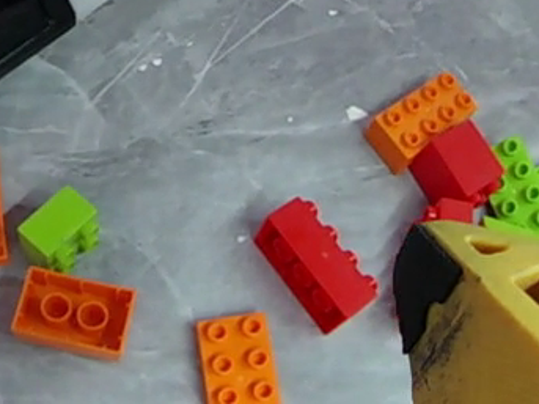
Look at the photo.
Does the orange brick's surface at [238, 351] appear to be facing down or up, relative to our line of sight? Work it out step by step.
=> Normal (right, down, forward): [0.20, -0.42, -0.88]
Result: up
